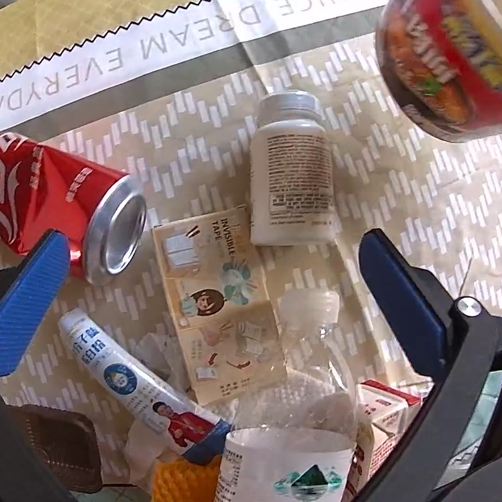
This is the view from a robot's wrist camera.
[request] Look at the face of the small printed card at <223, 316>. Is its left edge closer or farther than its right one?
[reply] Closer.
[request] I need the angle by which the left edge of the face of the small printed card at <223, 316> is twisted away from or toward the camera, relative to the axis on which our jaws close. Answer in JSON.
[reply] {"direction": "toward", "degrees": 7}
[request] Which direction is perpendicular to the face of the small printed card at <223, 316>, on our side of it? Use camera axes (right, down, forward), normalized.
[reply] (0.24, -0.04, -0.97)
